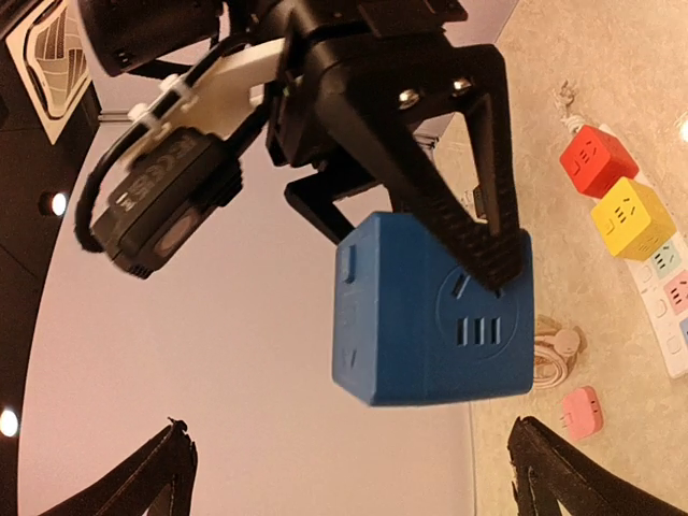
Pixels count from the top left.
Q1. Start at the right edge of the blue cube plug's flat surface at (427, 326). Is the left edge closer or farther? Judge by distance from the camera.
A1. closer

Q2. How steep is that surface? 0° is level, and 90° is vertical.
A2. 90°

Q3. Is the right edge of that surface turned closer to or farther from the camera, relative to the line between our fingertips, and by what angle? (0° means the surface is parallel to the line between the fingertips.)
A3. farther from the camera by 12°

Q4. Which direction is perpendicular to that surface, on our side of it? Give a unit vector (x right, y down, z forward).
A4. (0.20, -0.13, -0.97)

